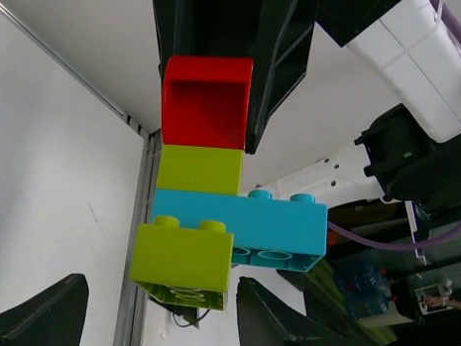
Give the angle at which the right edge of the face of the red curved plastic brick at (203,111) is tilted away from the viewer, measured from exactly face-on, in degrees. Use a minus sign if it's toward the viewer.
-6
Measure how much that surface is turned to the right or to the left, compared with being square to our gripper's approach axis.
12° to the left
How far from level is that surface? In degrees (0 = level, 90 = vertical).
73°
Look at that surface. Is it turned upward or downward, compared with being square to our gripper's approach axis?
Upward
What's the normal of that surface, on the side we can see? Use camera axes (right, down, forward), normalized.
(-0.05, 0.14, -0.99)
